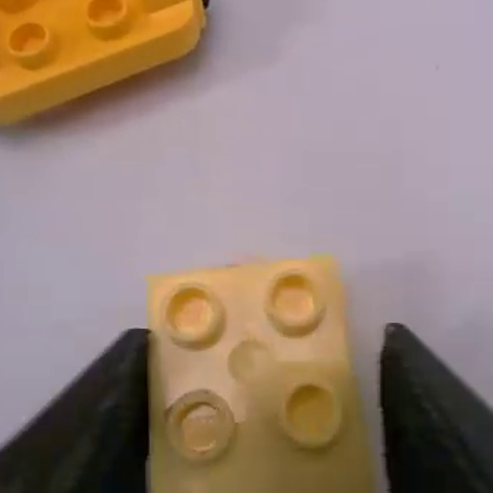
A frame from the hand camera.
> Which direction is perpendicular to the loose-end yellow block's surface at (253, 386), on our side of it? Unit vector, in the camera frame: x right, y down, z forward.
(0.00, -0.24, -0.97)
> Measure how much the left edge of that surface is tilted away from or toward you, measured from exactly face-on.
0°
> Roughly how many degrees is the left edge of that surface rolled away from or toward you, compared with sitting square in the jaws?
toward me by 2°
